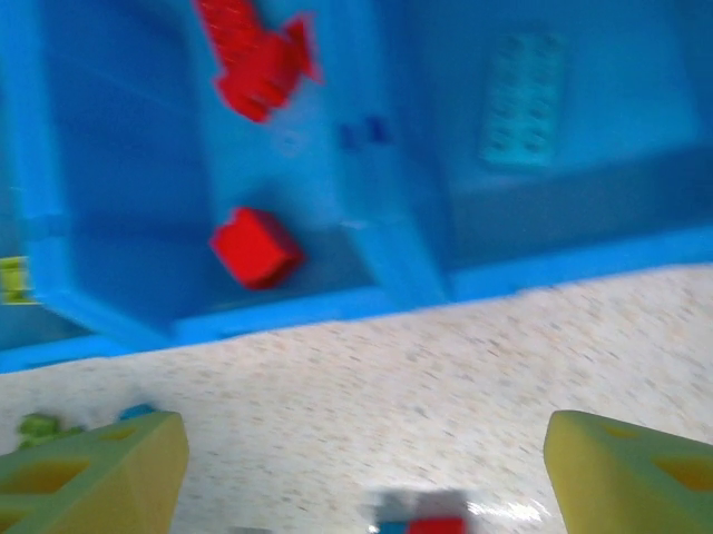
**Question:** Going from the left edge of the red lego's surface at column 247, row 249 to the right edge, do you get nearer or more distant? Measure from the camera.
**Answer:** Nearer.

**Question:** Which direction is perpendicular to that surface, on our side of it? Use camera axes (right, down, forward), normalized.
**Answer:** (-0.27, -0.03, -0.96)

